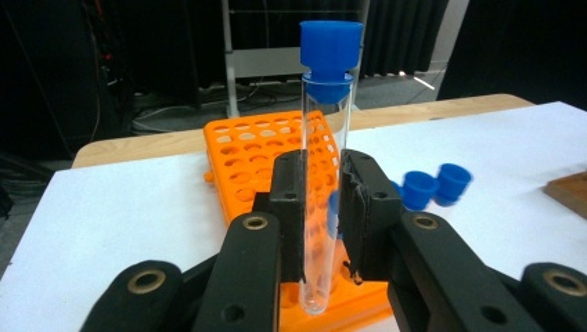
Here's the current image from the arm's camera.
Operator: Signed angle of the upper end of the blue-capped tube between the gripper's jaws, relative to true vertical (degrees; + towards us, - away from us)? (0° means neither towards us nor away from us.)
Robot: -7
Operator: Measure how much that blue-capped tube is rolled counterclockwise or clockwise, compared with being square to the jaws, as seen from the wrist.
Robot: 0°.
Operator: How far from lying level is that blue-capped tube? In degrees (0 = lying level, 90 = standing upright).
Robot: 82°.
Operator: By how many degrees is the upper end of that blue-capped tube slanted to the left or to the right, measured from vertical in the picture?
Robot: 3° right.
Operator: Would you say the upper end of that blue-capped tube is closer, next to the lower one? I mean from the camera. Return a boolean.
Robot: True
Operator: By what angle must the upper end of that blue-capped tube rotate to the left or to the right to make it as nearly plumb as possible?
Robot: Turn it 4° right.
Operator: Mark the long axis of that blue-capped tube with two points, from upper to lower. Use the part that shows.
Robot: (330, 21) and (315, 313)
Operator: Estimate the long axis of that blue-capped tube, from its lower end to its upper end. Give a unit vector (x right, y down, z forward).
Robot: (0.00, -0.88, -0.47)
